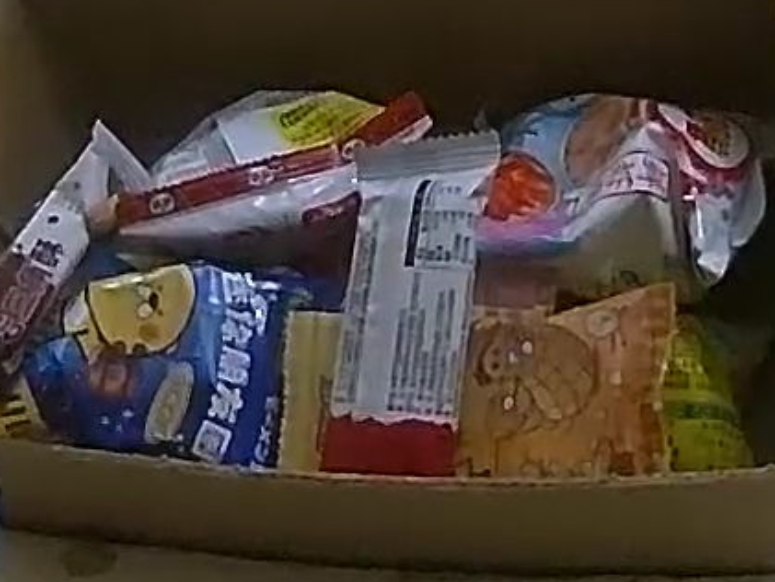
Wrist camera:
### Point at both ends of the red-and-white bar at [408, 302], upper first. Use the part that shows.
[435, 123] and [382, 481]

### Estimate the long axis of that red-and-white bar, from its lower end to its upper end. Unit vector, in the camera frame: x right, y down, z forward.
[0.15, -0.95, 0.27]

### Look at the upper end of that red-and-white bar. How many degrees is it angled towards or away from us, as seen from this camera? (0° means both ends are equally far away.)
Away by 15°.

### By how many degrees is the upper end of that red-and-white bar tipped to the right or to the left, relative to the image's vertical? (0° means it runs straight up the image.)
Right by 8°.

